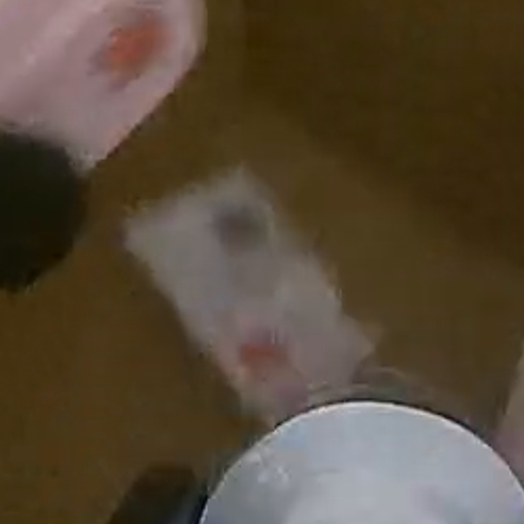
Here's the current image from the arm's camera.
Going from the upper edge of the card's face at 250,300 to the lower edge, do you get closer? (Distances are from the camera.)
yes
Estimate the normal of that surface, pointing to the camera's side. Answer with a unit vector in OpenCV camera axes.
x=-0.01, y=-0.65, z=-0.76
